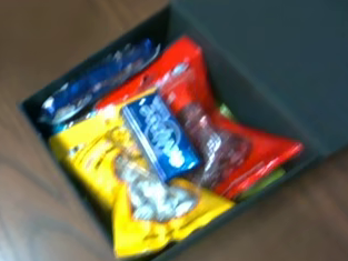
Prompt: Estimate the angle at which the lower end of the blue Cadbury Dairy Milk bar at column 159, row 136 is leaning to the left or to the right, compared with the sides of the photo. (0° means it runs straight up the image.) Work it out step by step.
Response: Ends: lower column 184, row 174; upper column 134, row 98
Result: 34 degrees right

